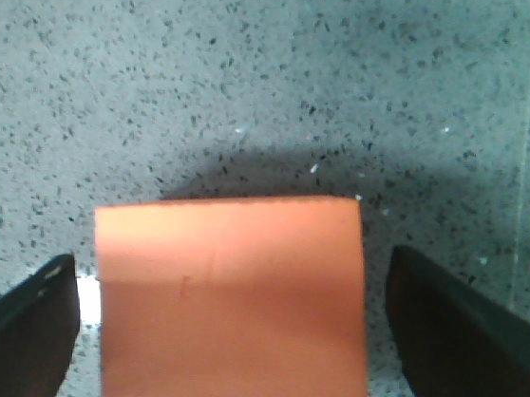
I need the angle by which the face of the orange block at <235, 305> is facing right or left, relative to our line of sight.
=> 4° left.
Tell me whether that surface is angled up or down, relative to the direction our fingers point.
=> Up.
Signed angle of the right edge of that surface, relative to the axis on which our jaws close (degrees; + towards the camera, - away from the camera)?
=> 3
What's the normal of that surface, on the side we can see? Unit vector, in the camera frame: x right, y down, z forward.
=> (-0.01, 0.02, -1.00)
